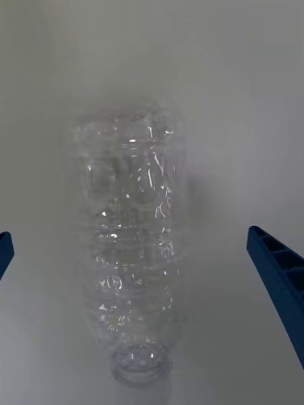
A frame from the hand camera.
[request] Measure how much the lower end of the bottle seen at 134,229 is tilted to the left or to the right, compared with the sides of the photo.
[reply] right by 3 deg
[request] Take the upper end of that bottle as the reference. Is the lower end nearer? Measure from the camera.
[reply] no
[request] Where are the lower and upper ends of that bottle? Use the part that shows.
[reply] 140,386 and 128,100
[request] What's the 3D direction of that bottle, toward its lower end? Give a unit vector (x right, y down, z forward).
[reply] [0.04, 0.98, 0.20]
